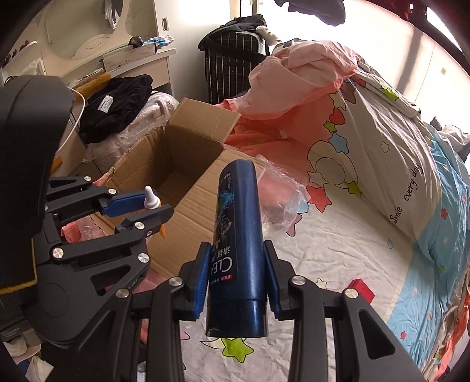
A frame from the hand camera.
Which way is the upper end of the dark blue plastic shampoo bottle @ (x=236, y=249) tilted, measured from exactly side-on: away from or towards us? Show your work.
Ends: upper (x=238, y=160); lower (x=234, y=338)
Axis, lower to upper (right, down, forward): (0.03, -0.69, 0.72)
Result: away from us
